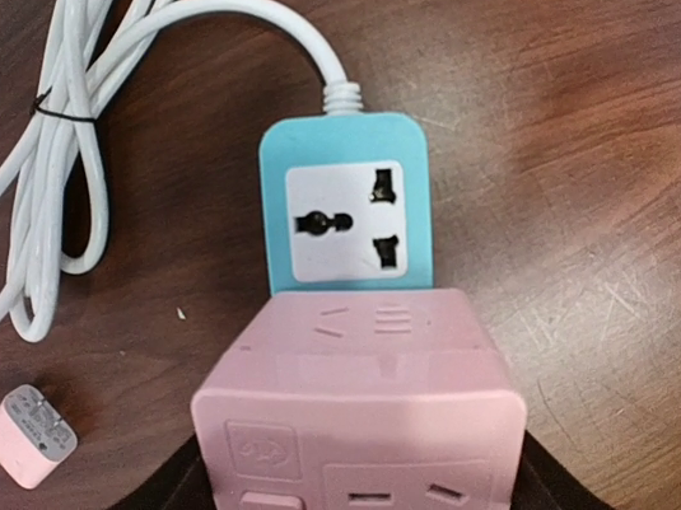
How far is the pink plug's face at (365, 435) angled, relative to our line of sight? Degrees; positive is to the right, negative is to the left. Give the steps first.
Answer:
Normal (right, down, forward): [-0.10, 0.19, -0.98]
Result: -3
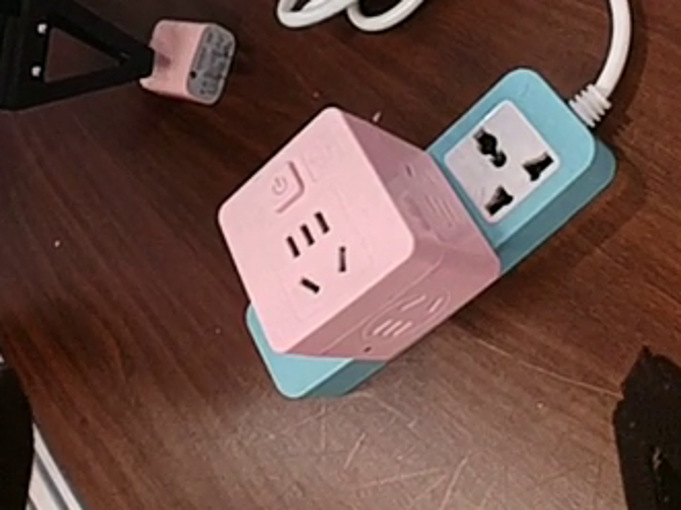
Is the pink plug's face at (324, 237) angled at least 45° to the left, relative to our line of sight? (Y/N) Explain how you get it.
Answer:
Normal (right, down, forward): [-0.57, -0.14, -0.81]
Result: N
